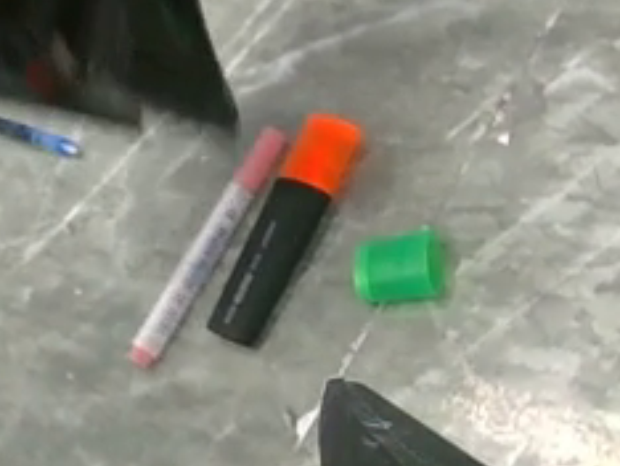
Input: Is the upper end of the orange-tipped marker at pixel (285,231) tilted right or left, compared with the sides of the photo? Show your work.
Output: Ends: upper (342,118); lower (230,340)
Result: Right.
